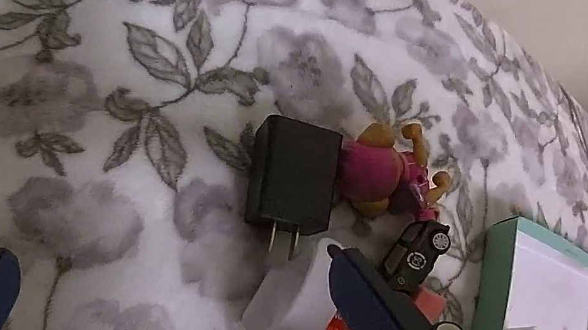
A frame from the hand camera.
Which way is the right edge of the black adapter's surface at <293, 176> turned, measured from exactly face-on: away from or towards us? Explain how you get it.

Normal (right, down, forward): (0.34, -0.25, -0.91)
Result: away

